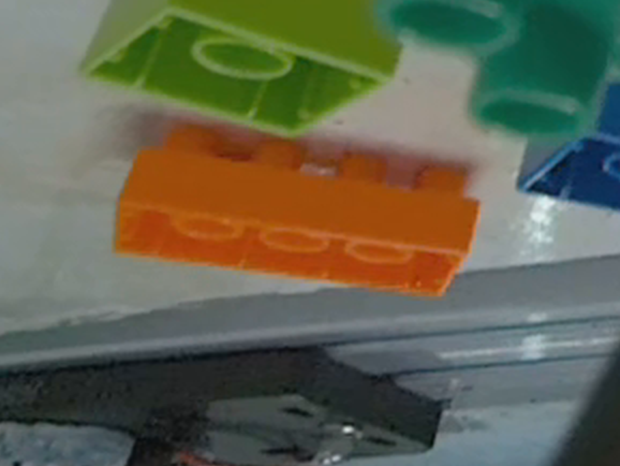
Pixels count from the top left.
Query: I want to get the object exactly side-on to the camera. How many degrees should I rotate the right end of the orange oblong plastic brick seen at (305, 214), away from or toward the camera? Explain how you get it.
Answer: Ends: right (474, 242); left (124, 184)
Axis, left to right (right, down, forward): [0.96, 0.25, -0.08]
Result: Turn it away from the camera by 5°
